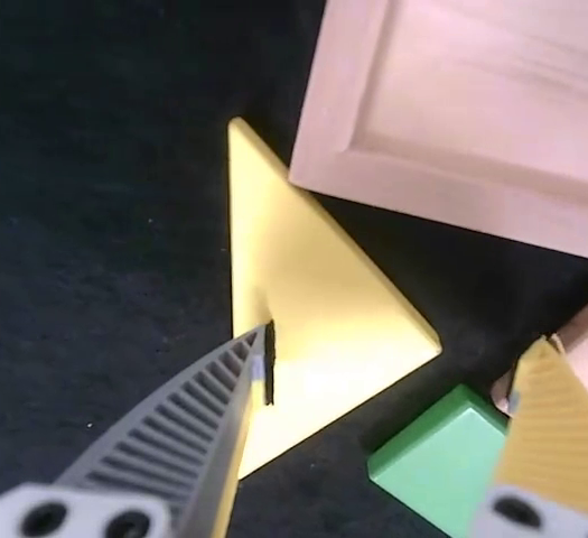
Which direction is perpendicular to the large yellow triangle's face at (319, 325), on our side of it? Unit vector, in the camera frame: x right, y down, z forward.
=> (-0.06, 0.42, -0.91)
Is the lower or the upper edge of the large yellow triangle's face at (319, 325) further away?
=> Lower.
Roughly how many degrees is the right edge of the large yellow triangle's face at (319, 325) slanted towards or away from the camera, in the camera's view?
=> 1 degree towards.
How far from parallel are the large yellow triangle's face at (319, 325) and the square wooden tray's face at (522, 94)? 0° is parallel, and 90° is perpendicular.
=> 2 degrees.
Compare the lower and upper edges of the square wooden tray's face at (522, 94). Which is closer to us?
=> Upper.
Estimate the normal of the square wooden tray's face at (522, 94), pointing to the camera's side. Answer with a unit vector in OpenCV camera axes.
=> (-0.02, 0.44, -0.90)
